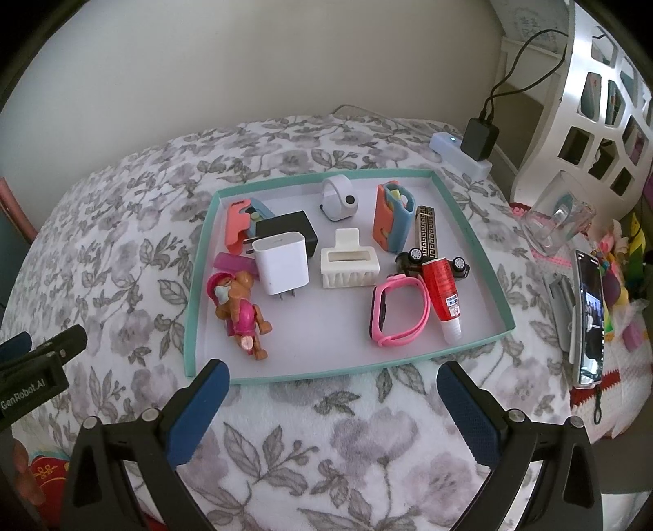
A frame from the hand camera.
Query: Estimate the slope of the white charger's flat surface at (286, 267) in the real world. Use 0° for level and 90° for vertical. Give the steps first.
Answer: Normal (right, down, forward): [0.44, 0.40, -0.80]
Up: [-0.04, -0.57, -0.82]
Result: 65°
